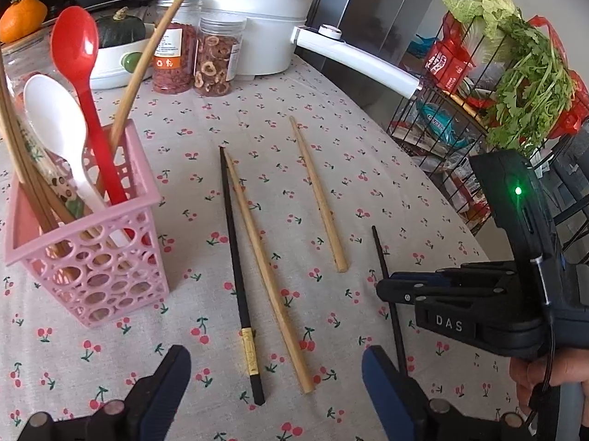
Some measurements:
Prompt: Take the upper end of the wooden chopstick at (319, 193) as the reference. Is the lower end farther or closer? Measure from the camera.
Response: Closer

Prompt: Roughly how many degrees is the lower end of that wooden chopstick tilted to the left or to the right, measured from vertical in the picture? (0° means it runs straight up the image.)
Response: Right by 18 degrees

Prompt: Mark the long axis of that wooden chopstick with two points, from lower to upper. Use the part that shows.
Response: (343, 272) and (291, 115)

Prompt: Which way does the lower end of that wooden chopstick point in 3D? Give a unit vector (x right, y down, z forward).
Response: x=0.18, y=0.78, z=-0.60

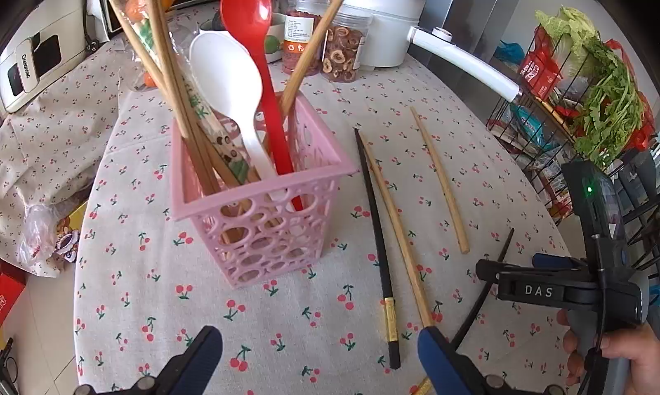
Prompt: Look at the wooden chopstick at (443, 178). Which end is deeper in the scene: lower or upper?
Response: Upper

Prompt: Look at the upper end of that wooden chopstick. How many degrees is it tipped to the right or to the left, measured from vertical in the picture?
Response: Left by 20 degrees

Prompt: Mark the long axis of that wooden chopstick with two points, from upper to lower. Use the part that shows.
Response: (411, 106) and (466, 253)

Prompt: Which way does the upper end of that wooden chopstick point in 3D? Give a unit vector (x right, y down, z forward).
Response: x=-0.02, y=-0.78, z=0.63

